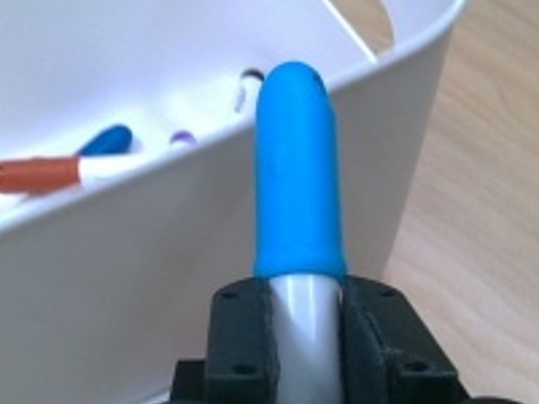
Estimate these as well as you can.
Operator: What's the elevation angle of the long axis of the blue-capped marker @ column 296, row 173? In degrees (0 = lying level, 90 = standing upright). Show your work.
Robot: Ends: lower column 299, row 277; upper column 293, row 62
Axis, upper to lower (right, down, forward): (0.02, 0.94, -0.34)
Up: (-0.06, -0.58, -0.81)
Result: 15°.
